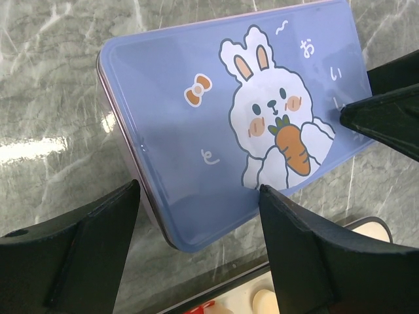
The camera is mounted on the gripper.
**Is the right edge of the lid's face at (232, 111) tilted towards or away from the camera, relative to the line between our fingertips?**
Away.

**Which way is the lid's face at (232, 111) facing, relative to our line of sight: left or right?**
Right.

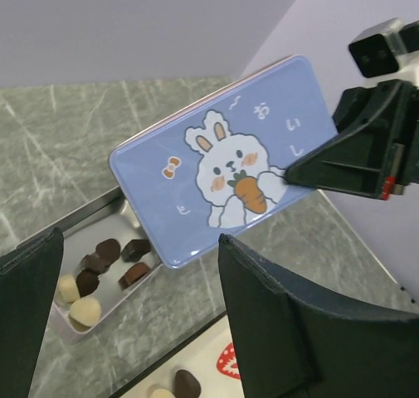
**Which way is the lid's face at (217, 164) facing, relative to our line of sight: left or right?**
Right.

